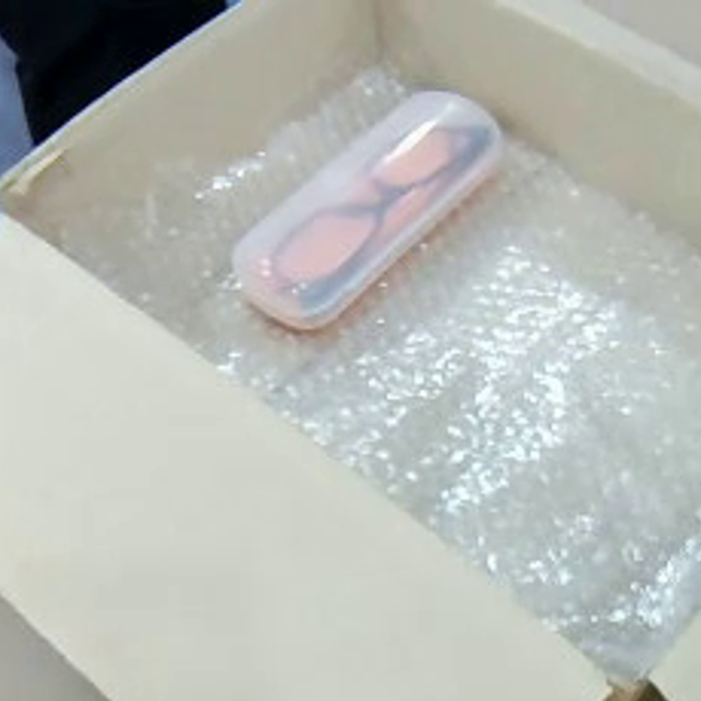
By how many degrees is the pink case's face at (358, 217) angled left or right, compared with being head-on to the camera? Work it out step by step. Normal (right, down, forward): (-0.09, -0.53, -0.84)
Result: 6° left
